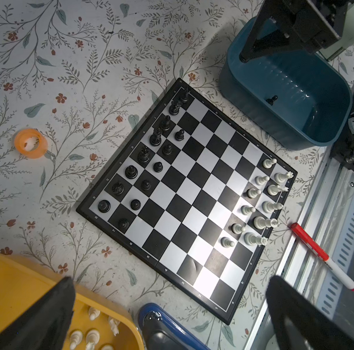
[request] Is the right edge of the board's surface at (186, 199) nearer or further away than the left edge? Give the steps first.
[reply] Normal (right, down, forward): (0.22, -0.20, -0.95)
Result: further away
